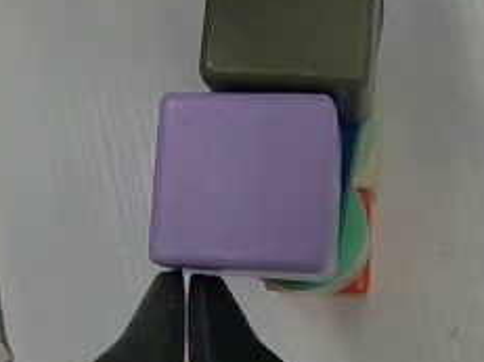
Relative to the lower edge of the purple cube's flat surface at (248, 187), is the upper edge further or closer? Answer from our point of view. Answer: Further.
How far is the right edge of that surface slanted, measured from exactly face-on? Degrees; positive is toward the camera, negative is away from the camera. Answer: 7
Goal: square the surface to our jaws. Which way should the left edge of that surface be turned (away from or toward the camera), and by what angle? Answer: Turn it toward the camera by 10 deg.
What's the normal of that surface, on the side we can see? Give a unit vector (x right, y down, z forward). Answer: [-0.13, -0.21, -0.97]
